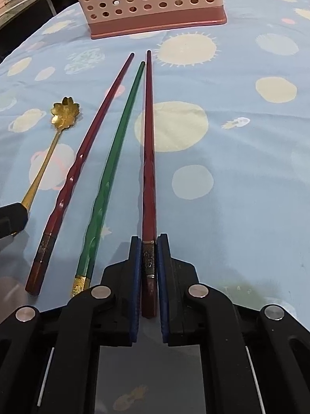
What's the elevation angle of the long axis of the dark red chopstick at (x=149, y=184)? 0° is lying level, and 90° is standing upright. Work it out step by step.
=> Ends: upper (x=148, y=50); lower (x=149, y=318)
Axis, lower to upper (right, down, forward): [-0.02, -0.89, 0.46]
Up: [-0.20, -0.43, -0.88]
Result: 2 degrees
